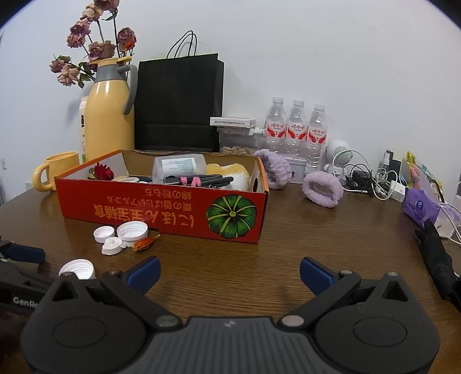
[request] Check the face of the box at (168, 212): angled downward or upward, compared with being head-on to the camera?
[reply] Downward.
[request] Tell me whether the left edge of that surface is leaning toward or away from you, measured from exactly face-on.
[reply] Away from me.
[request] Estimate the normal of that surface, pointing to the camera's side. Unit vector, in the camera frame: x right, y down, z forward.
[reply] x=-0.07, y=0.36, z=-0.93
